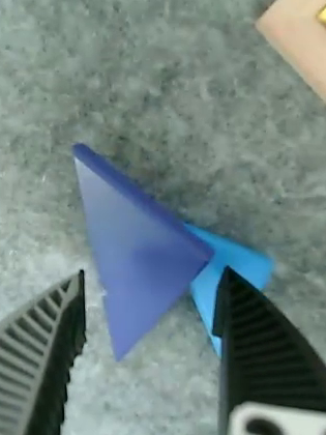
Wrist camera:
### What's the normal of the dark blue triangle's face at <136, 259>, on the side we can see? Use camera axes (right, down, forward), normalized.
x=-0.10, y=0.26, z=-0.96

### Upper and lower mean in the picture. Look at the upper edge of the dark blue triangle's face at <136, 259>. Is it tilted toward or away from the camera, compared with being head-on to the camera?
toward

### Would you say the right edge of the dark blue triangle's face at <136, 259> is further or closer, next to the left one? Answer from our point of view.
closer

